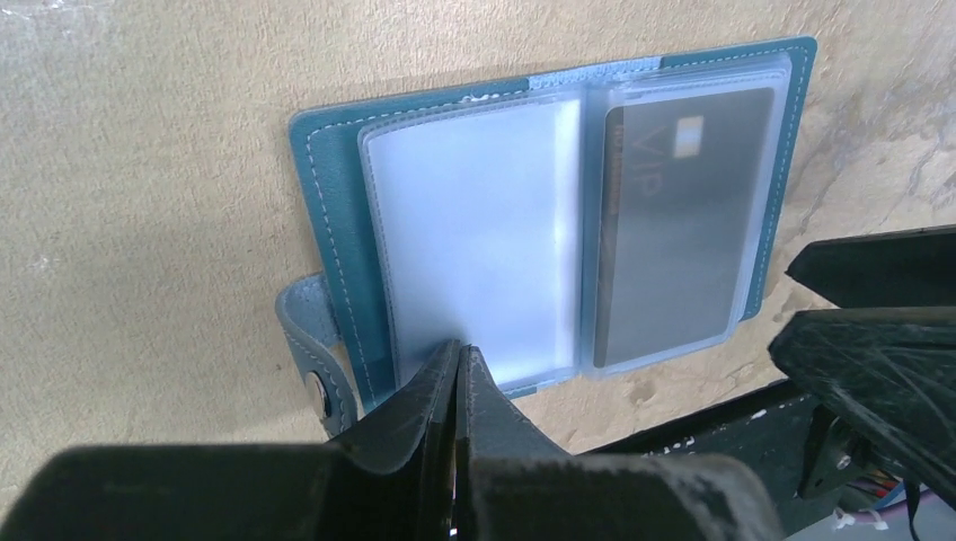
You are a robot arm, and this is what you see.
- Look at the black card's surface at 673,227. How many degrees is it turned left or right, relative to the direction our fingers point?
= right by 20°
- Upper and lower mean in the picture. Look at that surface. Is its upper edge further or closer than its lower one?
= closer
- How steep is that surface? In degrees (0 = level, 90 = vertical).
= 2°
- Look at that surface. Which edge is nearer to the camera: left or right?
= the left edge
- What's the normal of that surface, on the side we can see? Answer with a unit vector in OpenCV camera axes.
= [0.32, 0.41, -0.85]
